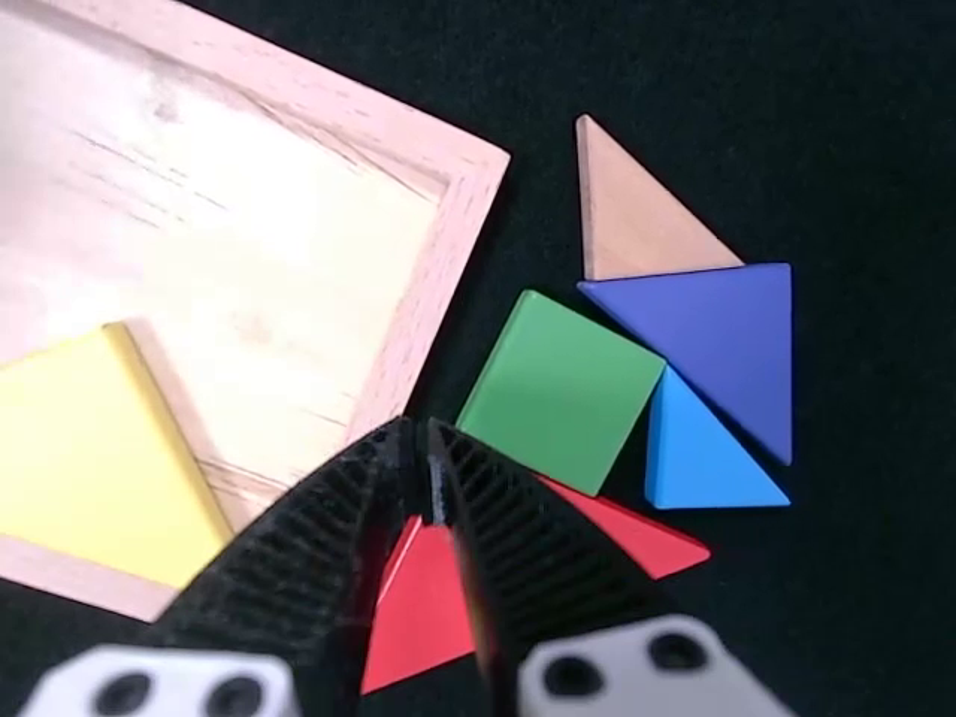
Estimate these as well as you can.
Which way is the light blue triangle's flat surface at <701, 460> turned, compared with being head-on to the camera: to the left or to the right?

Right.

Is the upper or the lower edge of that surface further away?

Lower.

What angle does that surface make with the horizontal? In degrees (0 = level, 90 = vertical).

2 deg.

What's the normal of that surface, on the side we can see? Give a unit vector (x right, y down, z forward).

x=0.11, y=0.13, z=-0.98

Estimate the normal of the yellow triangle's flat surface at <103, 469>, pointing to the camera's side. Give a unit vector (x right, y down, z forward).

x=0.13, y=0.13, z=-0.98

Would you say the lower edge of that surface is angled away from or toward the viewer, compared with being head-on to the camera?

Away.

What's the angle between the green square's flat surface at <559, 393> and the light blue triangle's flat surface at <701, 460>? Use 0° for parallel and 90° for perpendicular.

2 deg.

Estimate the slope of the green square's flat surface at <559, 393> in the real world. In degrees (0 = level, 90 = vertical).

1 deg.

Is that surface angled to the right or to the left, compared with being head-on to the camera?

Right.

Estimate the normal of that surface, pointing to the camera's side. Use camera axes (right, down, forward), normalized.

x=0.14, y=0.13, z=-0.98

